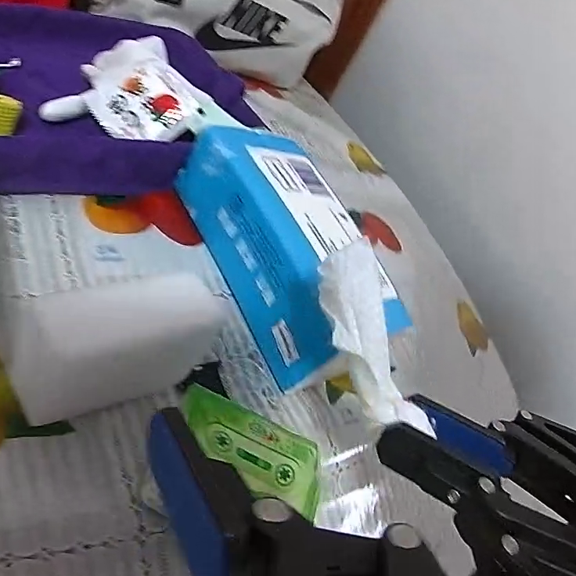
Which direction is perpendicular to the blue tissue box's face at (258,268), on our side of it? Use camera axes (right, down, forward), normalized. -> x=-0.68, y=0.12, z=-0.73
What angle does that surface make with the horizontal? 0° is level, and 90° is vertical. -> 86°
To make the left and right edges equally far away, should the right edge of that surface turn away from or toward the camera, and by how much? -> Turn it away from the camera by 46°
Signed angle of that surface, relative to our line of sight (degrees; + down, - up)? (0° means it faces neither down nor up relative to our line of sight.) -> 9
